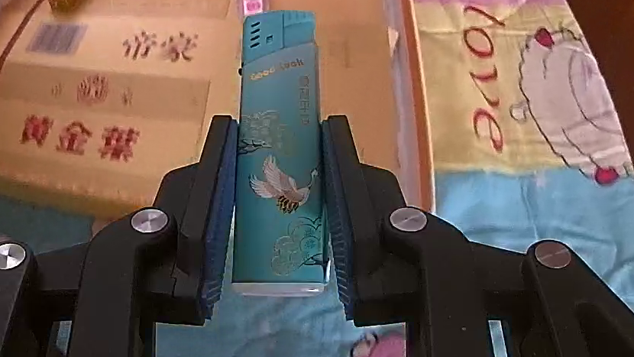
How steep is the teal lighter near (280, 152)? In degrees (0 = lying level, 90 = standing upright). 4°
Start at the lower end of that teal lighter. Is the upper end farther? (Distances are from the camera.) yes
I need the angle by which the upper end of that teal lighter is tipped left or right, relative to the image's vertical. 1° right
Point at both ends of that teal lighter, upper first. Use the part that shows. (281, 10) and (278, 293)
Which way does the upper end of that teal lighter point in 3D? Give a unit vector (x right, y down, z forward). x=-0.03, y=-0.92, z=0.38
